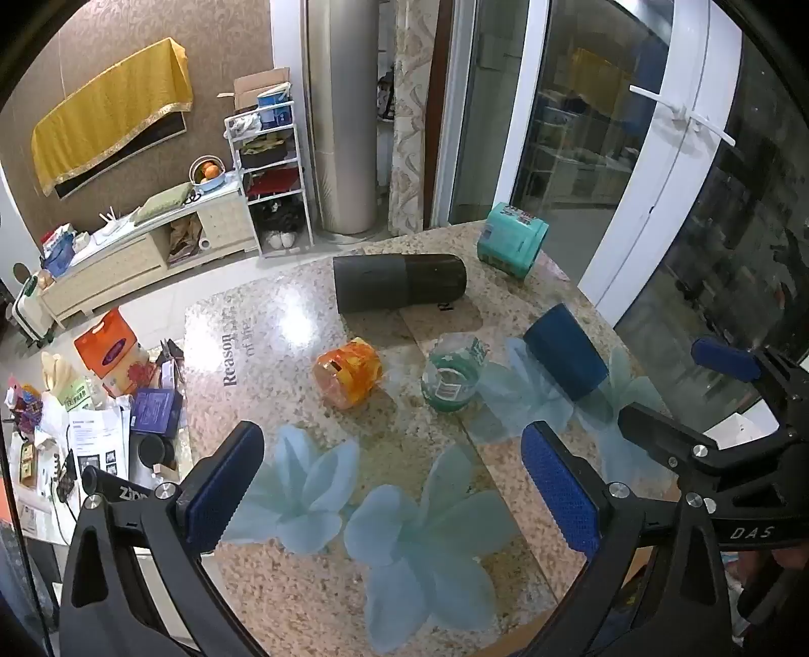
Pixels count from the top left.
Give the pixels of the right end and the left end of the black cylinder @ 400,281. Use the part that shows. 466,279 and 334,285
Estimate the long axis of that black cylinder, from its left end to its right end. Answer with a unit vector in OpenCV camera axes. [0.97, -0.08, 0.24]
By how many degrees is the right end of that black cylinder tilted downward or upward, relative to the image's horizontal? 3° up.
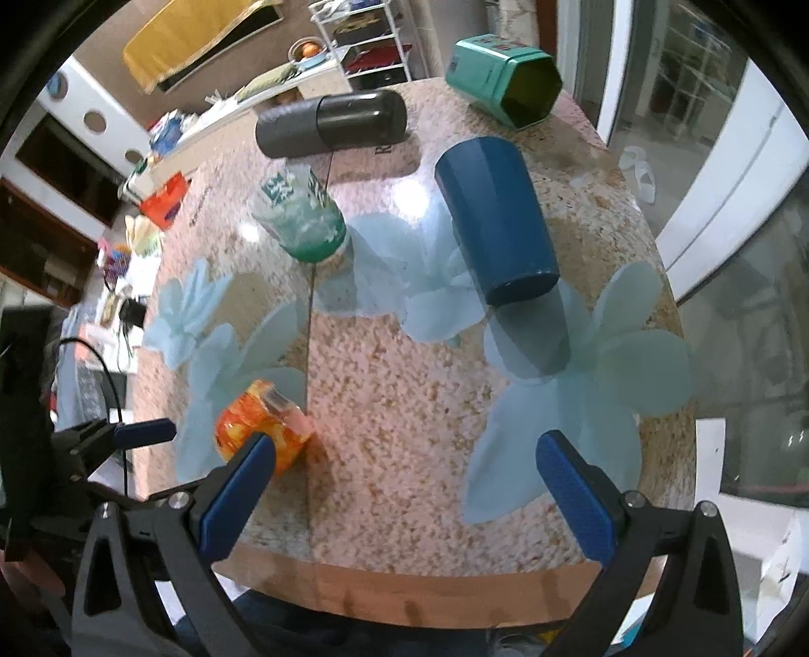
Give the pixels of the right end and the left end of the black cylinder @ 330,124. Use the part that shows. 406,116 and 256,142
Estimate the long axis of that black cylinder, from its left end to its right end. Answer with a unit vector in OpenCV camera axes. [0.98, 0.08, -0.20]
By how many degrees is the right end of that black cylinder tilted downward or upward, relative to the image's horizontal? 10° up.
